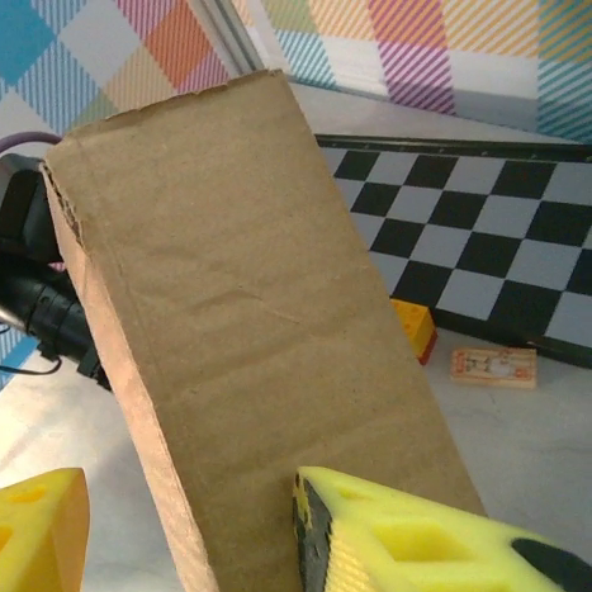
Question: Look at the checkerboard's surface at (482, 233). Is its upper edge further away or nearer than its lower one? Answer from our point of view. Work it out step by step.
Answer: Normal (right, down, forward): (-0.35, -0.47, -0.81)
Result: Further away

